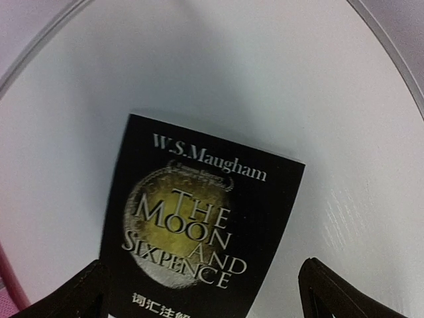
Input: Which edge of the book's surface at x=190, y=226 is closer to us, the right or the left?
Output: The right edge
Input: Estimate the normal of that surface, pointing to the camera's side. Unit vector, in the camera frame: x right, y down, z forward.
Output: (-0.14, 0.01, -0.99)
